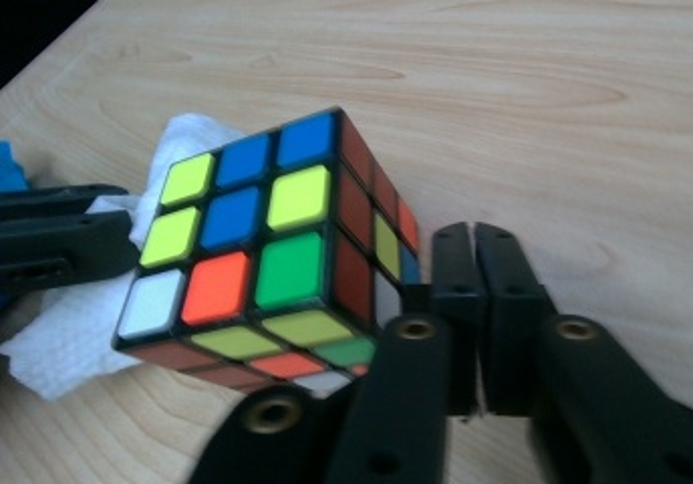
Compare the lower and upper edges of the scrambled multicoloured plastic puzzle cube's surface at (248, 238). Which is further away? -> Upper.
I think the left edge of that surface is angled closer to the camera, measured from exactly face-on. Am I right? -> No.
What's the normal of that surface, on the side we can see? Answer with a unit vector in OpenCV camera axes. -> x=-0.44, y=-0.51, z=-0.74
